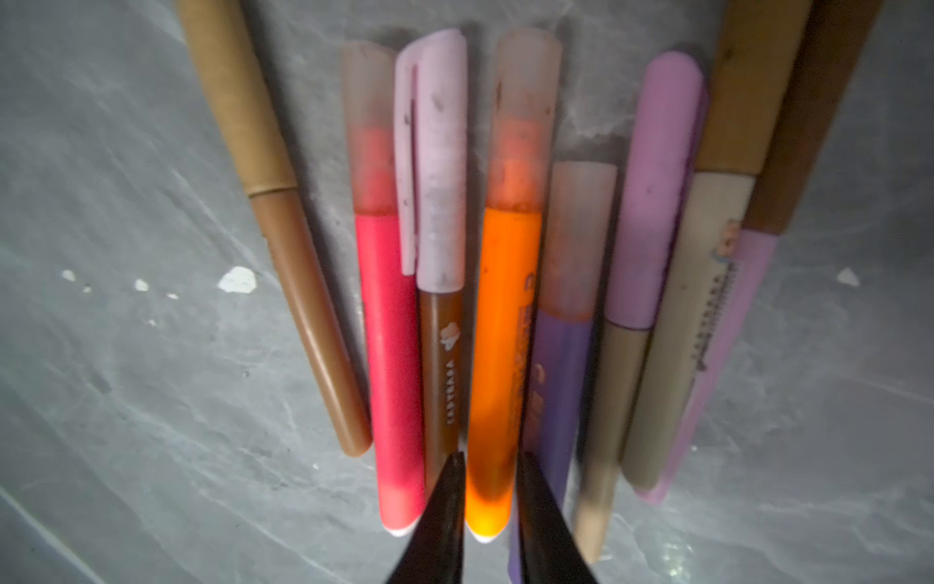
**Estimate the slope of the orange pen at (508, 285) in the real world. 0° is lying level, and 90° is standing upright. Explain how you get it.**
Ends: upper (533, 28); lower (485, 542)
Axis, lower to upper (right, down, forward): x=0.07, y=-0.96, z=-0.26
Up: x=-0.16, y=0.29, z=-0.94
Result: 3 degrees

